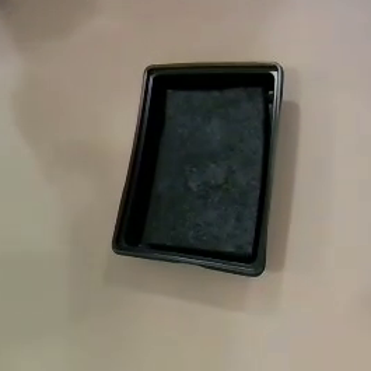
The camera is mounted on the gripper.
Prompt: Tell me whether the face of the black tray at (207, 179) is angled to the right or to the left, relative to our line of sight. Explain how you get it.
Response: Normal (right, down, forward): x=-0.31, y=-0.37, z=-0.88
Result: To the left.

